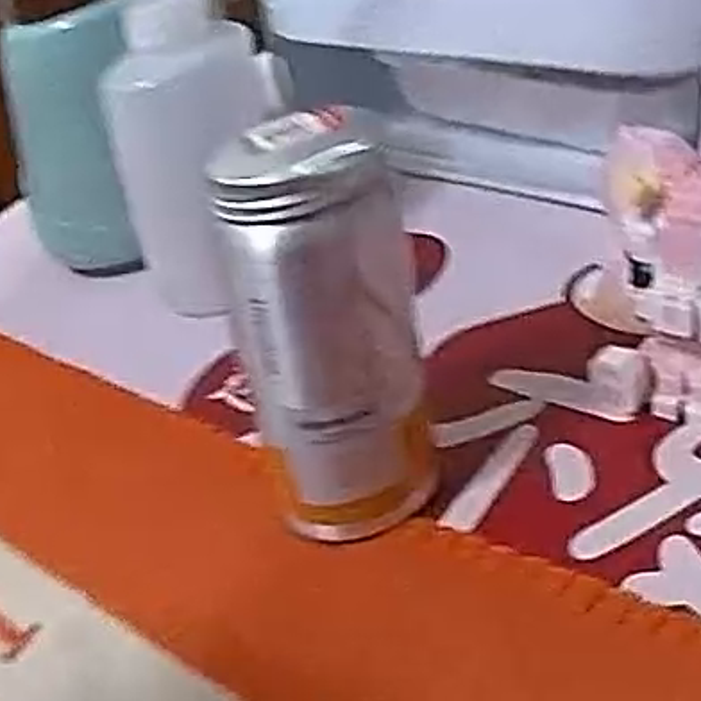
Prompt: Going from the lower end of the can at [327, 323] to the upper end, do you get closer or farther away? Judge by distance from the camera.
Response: closer

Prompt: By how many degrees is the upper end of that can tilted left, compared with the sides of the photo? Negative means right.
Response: 9

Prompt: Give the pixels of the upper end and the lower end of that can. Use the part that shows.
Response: [301, 110] and [368, 535]

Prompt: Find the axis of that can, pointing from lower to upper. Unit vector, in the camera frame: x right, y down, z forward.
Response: (-0.17, -0.88, -0.45)

